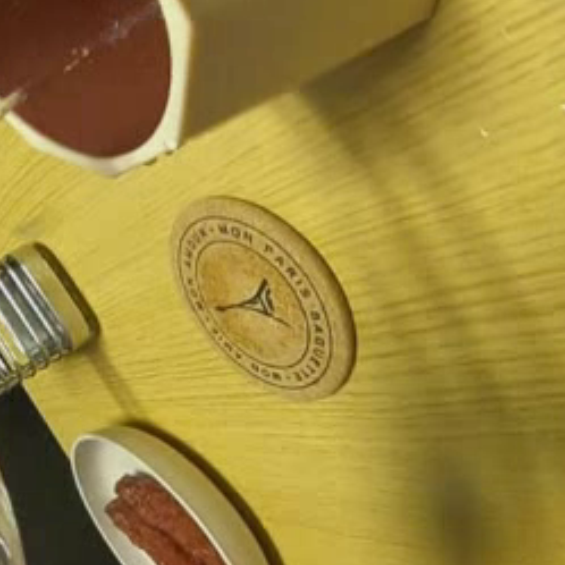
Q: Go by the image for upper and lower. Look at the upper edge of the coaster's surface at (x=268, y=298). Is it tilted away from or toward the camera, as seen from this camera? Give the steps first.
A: Normal (right, down, forward): x=-0.68, y=0.44, z=-0.59
Result: Toward the camera
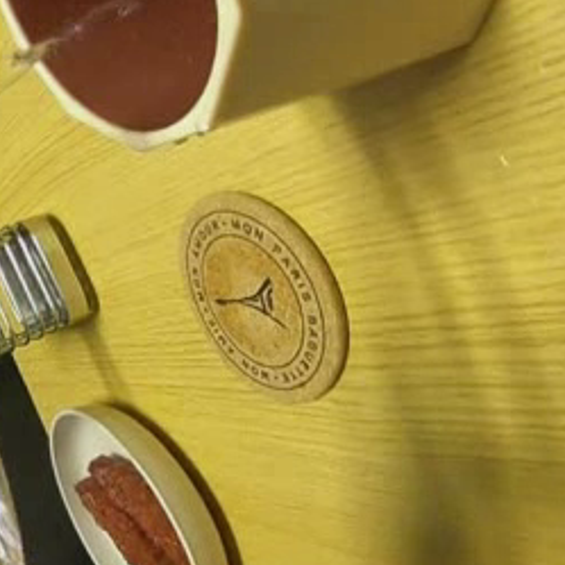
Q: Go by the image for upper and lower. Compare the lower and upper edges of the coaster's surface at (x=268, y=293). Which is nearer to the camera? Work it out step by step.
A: Normal (right, down, forward): x=-0.74, y=0.33, z=-0.59
Result: The upper edge
